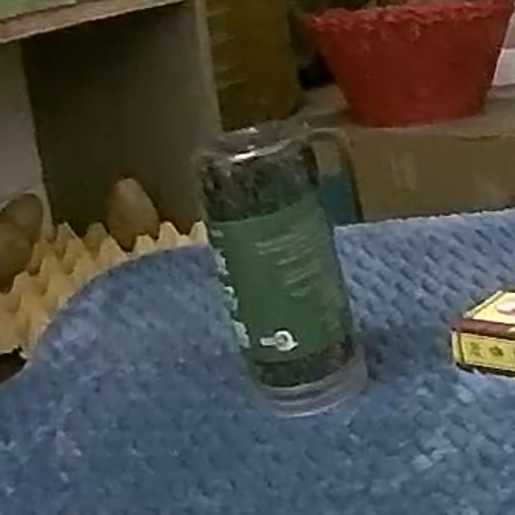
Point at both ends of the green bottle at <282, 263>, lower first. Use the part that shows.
<319, 397> and <249, 129>
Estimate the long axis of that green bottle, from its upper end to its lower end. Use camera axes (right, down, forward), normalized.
x=0.26, y=0.92, z=0.30
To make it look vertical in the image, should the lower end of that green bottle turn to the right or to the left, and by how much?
Turn it left by 15 degrees
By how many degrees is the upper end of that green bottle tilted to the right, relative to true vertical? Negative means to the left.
-3
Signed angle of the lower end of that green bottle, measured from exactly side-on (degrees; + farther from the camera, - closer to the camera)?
18
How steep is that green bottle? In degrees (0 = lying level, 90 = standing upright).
87 degrees
